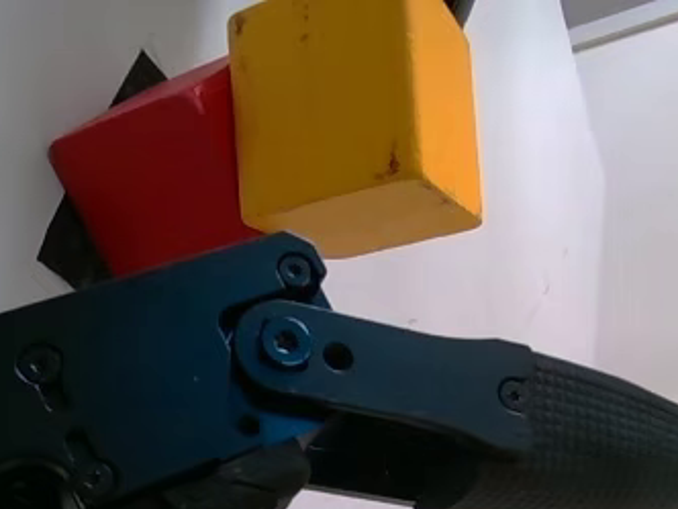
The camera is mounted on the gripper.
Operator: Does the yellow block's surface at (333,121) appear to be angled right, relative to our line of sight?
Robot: No
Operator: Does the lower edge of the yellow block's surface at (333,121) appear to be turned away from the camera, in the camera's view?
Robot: No
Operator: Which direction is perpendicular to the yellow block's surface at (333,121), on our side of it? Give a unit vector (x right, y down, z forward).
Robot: (-0.41, -0.24, -0.88)
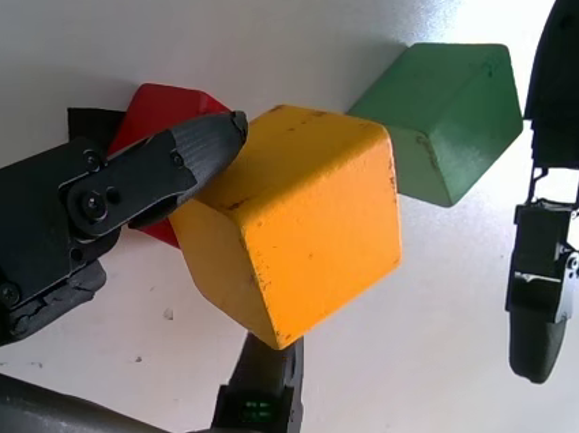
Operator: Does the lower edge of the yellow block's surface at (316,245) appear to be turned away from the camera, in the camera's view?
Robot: Yes
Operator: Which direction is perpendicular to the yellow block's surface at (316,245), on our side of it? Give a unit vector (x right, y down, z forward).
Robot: (0.62, 0.25, -0.74)
